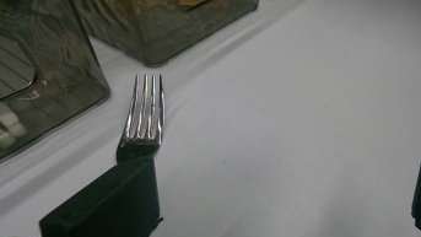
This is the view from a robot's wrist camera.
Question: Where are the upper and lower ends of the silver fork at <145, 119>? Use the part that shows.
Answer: <154, 73> and <136, 165>

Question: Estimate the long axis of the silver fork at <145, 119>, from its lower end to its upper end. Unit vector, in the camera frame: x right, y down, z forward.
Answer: (-0.01, -0.70, 0.71)

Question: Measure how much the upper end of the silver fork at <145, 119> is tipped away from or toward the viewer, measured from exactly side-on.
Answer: 45 deg away

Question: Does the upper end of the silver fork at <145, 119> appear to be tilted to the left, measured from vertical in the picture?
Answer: No

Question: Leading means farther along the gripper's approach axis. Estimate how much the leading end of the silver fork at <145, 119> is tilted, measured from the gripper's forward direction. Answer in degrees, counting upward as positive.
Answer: 33

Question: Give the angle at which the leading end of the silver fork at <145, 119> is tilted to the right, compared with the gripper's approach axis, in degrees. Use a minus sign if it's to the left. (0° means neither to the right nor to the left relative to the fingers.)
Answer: -9

